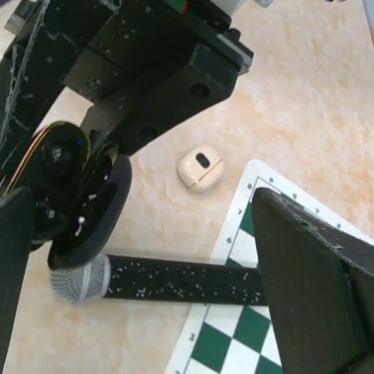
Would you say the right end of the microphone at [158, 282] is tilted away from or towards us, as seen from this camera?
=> away
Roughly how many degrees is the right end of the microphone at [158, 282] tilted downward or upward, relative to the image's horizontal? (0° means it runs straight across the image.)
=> down by 3°
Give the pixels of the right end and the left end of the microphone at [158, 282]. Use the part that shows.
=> [266, 287] and [50, 276]
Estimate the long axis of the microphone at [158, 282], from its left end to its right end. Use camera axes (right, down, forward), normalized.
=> x=0.85, y=0.13, z=0.50
